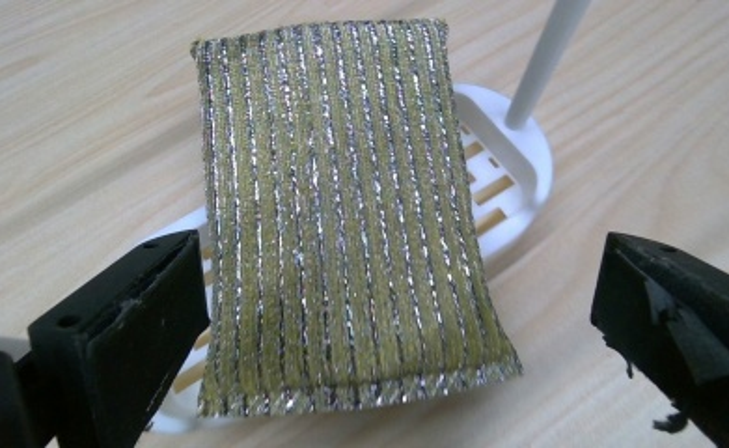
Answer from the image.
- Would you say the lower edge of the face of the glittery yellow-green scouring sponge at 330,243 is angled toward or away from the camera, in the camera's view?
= Toward the camera.
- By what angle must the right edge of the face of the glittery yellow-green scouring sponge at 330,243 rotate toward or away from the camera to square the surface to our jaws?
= Turn it 1° toward the camera.
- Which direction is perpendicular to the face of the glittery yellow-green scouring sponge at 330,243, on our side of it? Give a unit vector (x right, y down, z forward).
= x=0.02, y=-0.25, z=-0.97
